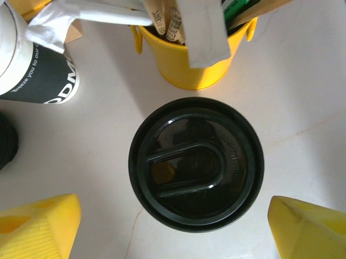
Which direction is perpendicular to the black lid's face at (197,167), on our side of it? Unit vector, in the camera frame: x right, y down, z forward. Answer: [-0.10, -0.04, -0.99]
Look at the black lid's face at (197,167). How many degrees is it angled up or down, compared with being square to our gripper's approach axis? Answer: up by 29°
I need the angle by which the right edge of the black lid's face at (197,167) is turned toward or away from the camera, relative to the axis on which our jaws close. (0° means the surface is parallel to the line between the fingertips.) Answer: toward by 5°
